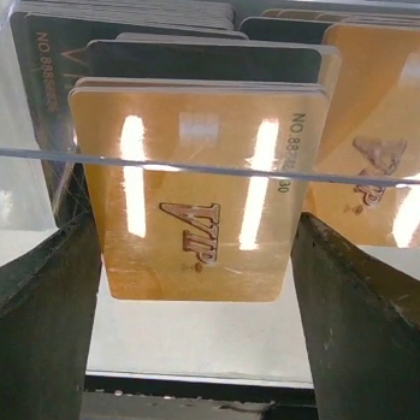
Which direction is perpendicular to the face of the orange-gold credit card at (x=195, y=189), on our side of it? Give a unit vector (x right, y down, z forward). (0.01, 0.73, -0.68)
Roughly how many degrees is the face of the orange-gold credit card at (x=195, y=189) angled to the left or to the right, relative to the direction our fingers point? 0 degrees.
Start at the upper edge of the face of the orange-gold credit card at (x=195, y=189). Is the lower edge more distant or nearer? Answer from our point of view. More distant.
